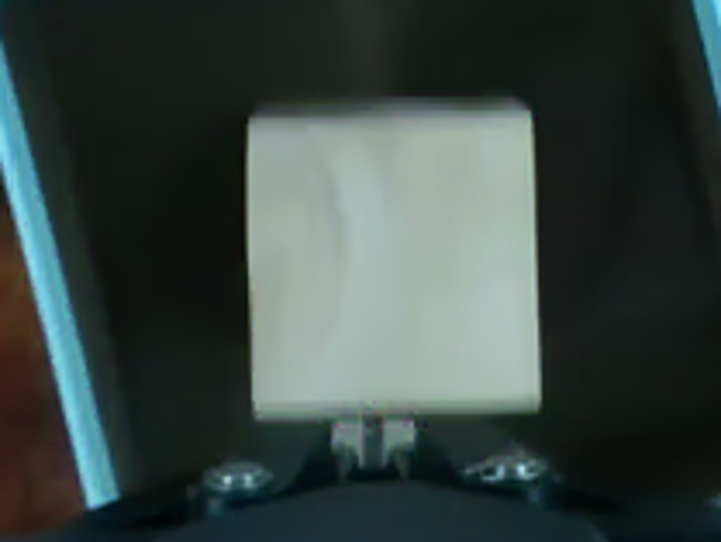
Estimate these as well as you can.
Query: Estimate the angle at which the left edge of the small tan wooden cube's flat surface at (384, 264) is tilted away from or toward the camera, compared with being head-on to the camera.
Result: toward by 1 degree
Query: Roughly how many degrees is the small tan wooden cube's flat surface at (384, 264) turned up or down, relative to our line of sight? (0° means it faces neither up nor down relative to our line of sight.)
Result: down by 9 degrees
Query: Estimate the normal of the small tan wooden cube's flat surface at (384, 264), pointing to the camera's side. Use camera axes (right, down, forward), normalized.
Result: x=-0.01, y=0.15, z=-0.99
